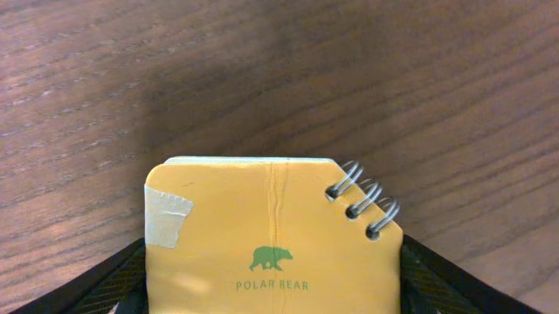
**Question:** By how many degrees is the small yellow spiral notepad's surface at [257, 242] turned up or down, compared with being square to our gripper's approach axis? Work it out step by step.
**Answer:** Normal (right, down, forward): [0.03, -0.06, -1.00]
Fingers: [0.00, -0.42, 0.91]
Result: 28 deg up

